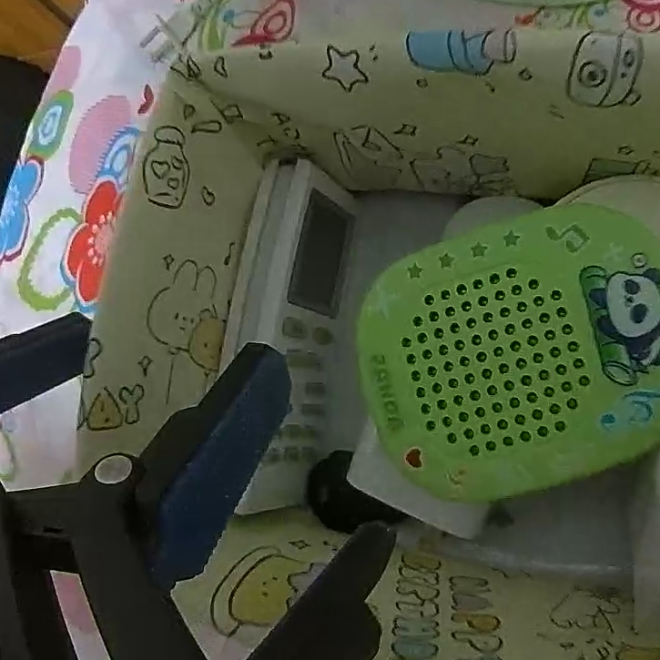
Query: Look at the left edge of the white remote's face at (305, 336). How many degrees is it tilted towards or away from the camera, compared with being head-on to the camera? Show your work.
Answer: Normal (right, down, forward): x=0.84, y=0.14, z=-0.53
Result: Towards by 55°.
